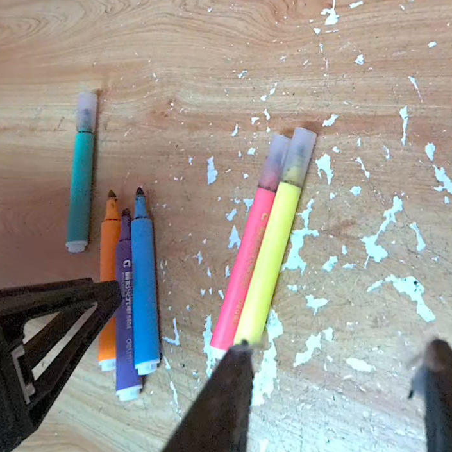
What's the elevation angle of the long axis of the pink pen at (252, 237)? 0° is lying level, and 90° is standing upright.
1 degree
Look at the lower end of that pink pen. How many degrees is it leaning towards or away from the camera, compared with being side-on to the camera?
2 degrees away from the camera
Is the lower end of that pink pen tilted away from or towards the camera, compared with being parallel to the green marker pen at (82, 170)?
away from the camera
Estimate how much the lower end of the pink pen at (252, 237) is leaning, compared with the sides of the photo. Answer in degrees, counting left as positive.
16
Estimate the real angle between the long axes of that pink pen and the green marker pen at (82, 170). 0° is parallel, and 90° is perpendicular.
28 degrees
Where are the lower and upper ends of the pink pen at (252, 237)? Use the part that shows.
(219, 353) and (281, 135)
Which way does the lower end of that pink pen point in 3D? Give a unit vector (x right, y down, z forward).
(-0.28, 0.96, 0.02)
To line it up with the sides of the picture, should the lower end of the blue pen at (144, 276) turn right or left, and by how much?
turn it 3 degrees left
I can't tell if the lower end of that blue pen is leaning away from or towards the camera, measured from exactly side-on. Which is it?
towards the camera
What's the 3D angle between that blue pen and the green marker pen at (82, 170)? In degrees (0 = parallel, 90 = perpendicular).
5 degrees
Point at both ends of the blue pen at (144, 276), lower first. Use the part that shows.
(149, 374) and (139, 187)
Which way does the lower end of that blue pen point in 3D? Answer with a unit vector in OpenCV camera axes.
(0.16, 0.93, -0.33)
